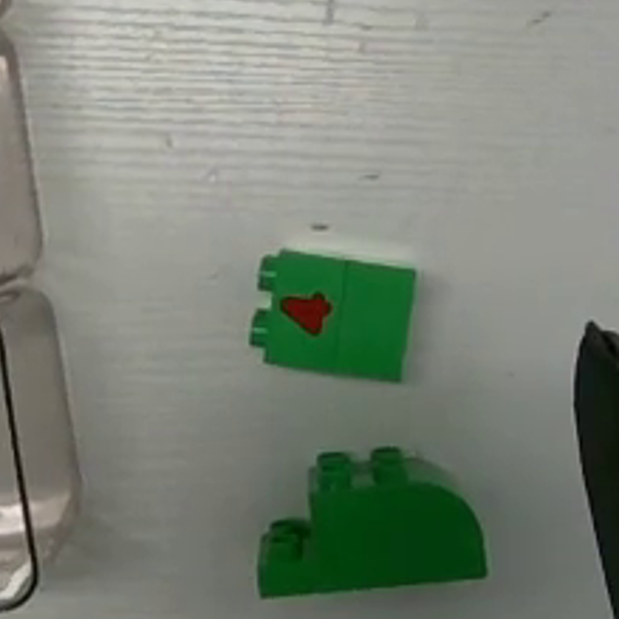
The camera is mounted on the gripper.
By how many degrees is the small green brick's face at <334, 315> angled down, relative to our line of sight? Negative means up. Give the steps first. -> Normal (right, down, forward): x=-0.02, y=0.10, z=-0.99
Result: 6
